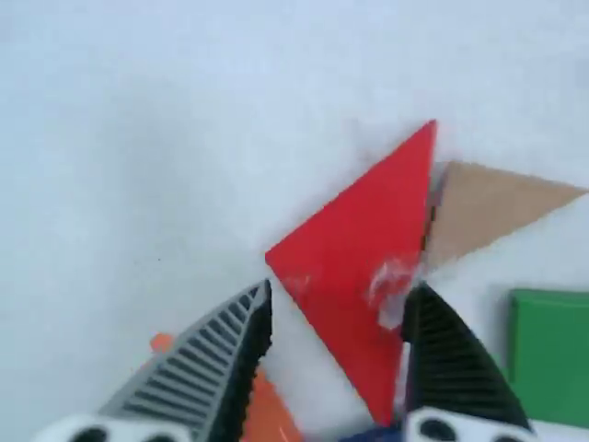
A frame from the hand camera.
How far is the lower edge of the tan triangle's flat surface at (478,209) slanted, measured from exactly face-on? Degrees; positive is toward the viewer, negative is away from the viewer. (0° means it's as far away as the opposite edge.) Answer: -8
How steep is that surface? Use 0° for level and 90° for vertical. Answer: 2°
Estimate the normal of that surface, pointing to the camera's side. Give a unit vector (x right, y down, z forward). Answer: [-0.30, 0.17, -0.94]
